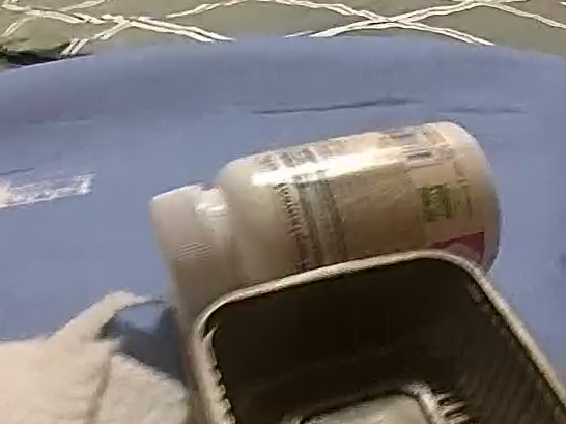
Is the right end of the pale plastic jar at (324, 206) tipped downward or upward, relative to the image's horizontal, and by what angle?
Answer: Upward by 13°.
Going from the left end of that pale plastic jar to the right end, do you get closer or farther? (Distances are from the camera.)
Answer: Farther.
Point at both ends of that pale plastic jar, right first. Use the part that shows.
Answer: (493, 174) and (159, 251)
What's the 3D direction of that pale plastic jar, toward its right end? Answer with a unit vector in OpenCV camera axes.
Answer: x=0.96, y=-0.23, z=0.16
